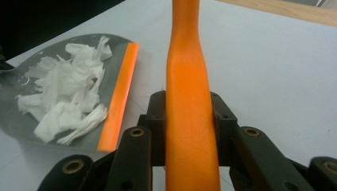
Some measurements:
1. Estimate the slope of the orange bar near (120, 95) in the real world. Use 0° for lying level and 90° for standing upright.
3 deg
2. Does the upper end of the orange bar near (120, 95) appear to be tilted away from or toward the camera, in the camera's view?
away from the camera
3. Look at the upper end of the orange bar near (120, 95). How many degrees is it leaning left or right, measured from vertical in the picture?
15 deg right
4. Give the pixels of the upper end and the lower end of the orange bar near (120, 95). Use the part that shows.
(134, 42) and (105, 151)
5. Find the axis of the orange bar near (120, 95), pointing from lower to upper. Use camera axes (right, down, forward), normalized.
x=0.05, y=-0.82, z=0.58
